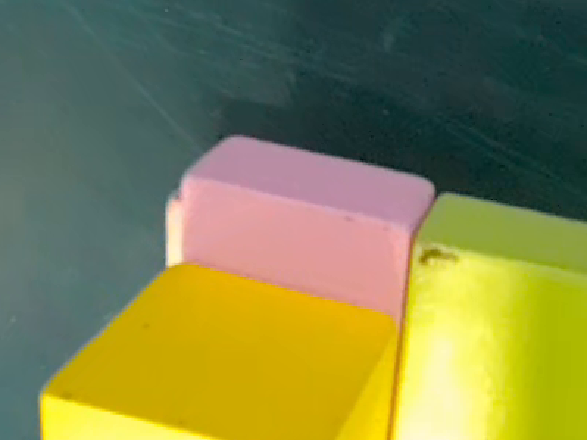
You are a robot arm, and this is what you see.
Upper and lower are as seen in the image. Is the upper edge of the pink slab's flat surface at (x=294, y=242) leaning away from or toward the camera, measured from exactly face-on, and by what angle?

Toward by 18°

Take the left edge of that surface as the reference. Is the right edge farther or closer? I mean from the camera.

Closer

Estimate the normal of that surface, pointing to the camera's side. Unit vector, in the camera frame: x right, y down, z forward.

(-0.36, 0.28, -0.89)

